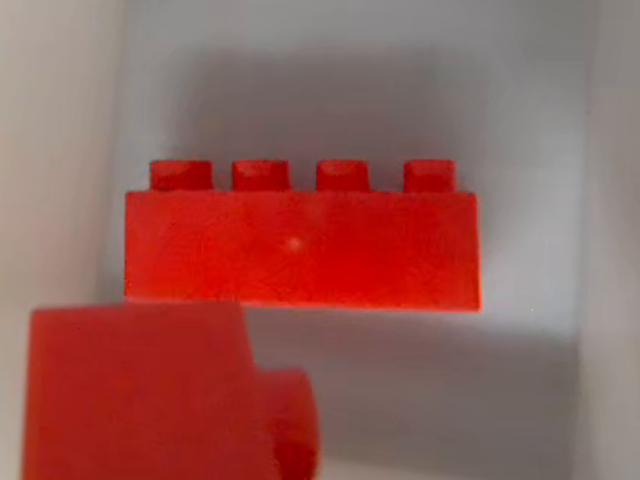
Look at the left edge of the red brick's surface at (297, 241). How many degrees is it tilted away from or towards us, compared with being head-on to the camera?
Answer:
4° away from us
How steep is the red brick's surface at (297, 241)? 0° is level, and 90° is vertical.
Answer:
4°
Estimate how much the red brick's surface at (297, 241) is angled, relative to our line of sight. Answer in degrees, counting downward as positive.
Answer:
5
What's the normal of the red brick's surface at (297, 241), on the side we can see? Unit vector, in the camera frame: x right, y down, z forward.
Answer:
(-0.04, 0.09, -0.99)
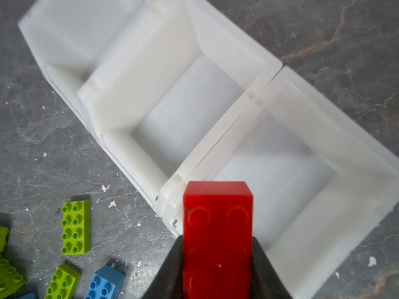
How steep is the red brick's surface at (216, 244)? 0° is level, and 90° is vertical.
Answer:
11°
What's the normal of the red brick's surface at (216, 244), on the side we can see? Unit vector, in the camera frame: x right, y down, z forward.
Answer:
(-0.11, 0.05, -0.99)
